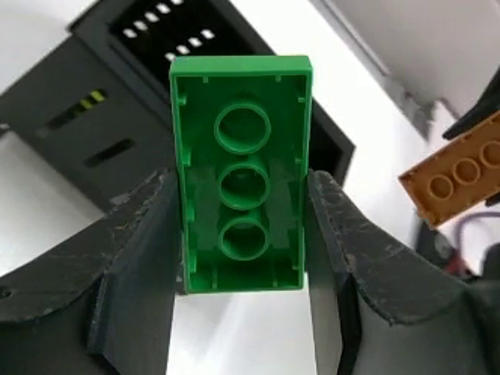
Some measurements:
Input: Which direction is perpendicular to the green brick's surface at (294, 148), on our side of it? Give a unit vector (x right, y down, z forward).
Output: [0.03, 0.57, -0.82]
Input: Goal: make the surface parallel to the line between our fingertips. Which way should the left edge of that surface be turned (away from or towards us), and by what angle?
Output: Turn it away from us by 3°
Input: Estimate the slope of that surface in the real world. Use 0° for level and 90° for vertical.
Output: 62°
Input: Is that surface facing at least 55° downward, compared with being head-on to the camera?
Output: Nope
